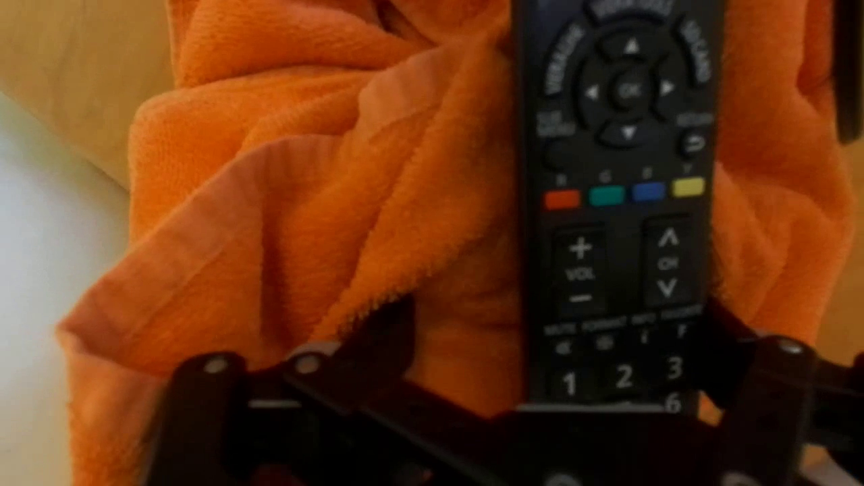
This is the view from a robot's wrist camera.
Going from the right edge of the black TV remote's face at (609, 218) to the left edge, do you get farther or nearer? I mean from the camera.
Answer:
nearer
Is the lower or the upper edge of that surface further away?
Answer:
lower
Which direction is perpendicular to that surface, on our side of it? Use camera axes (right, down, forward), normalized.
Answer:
x=0.10, y=0.21, z=-0.97
